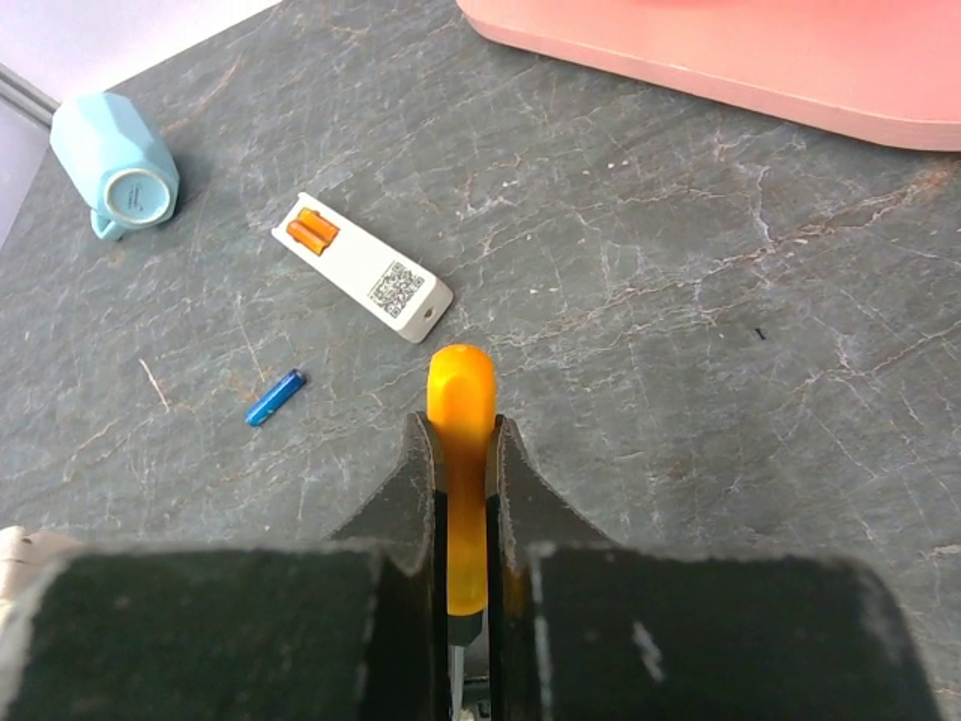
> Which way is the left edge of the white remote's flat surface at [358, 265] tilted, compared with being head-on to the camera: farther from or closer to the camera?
farther
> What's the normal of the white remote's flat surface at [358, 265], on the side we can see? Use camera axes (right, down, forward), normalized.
[-0.47, -0.37, -0.80]
